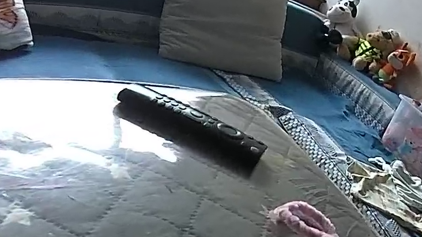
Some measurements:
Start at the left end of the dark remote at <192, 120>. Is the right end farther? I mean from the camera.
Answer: no
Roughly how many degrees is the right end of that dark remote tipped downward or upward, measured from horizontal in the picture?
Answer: down by 25°
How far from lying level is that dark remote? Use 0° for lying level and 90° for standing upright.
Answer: 1°
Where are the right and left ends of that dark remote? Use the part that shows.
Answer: <262, 155> and <121, 89>
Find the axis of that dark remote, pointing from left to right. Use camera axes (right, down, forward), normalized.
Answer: [0.88, 0.44, -0.17]
